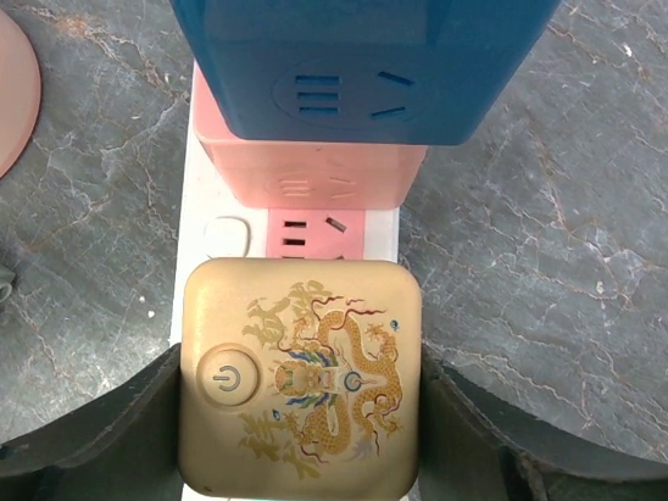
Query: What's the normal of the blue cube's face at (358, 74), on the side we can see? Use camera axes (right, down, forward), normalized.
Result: (-0.05, 0.97, -0.22)
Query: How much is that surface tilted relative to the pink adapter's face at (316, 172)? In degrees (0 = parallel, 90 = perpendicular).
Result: 2 degrees
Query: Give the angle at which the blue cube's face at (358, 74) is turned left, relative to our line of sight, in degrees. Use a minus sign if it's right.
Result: 3
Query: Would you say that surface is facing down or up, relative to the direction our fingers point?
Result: down
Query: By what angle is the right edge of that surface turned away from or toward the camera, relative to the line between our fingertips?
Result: 3 degrees toward
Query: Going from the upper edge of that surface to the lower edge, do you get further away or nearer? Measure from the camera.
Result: further away
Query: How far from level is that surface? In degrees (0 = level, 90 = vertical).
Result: 88 degrees
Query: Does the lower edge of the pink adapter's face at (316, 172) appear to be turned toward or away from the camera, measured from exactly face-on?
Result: away
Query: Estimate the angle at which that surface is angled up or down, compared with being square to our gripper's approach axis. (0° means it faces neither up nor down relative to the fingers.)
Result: 32 degrees down
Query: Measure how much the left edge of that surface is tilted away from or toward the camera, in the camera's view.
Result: 6 degrees away
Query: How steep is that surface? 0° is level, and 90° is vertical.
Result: 89 degrees
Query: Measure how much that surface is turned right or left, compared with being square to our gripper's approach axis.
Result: 3 degrees left
